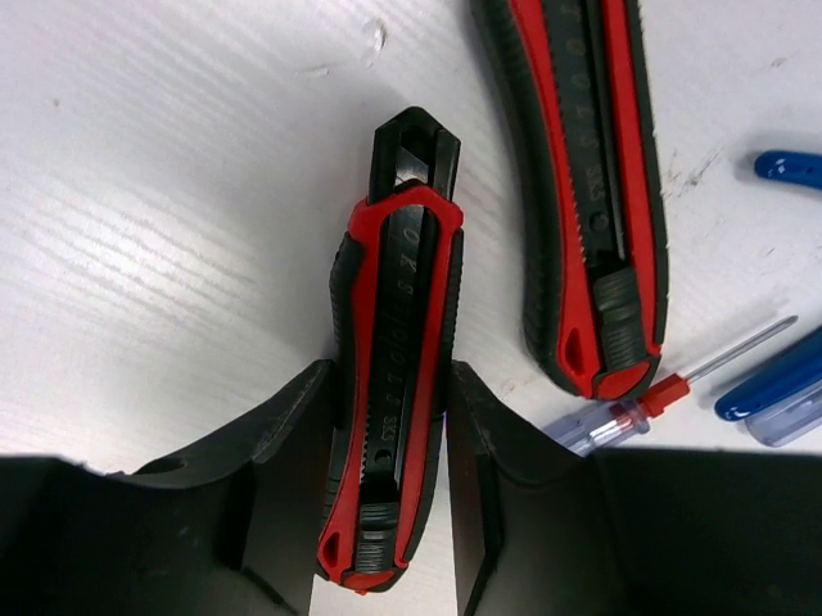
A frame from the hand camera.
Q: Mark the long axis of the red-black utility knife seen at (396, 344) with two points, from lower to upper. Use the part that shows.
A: (369, 594) and (422, 107)
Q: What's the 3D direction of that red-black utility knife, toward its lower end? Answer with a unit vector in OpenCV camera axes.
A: x=-0.11, y=0.92, z=0.38
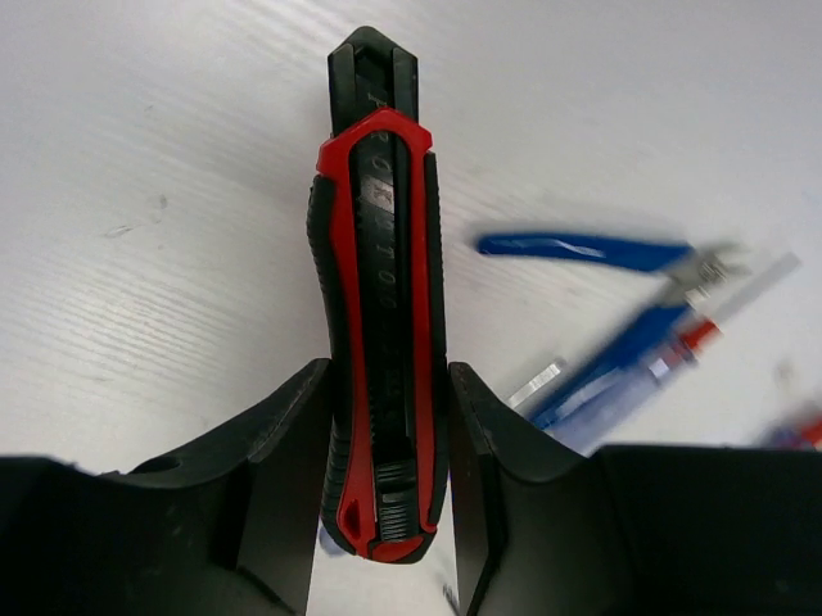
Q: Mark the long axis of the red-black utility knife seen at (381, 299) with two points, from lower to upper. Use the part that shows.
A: (397, 562) and (366, 27)
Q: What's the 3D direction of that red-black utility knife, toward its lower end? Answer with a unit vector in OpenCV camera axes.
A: x=0.04, y=0.96, z=0.29
